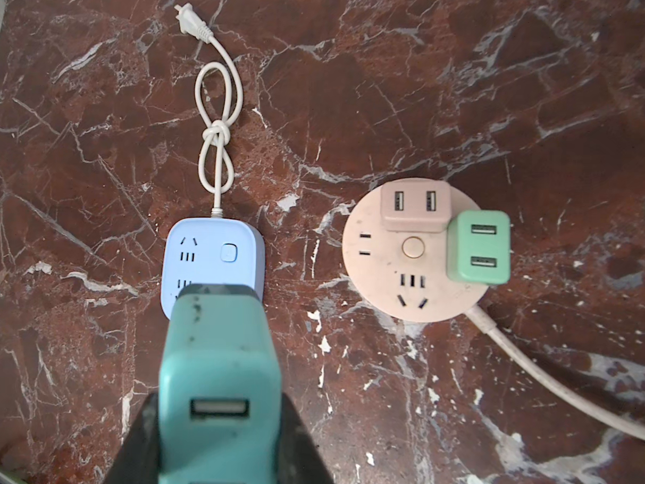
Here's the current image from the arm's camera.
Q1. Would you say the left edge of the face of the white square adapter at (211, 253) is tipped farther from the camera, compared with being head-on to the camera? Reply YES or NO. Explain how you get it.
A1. Normal (right, down, forward): [-0.17, -0.10, -0.98]
Result: YES

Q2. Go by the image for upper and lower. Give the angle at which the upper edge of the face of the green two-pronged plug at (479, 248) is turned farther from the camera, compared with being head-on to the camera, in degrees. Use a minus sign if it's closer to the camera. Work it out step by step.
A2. Normal (right, down, forward): [-0.15, -0.10, -0.98]
Result: 5

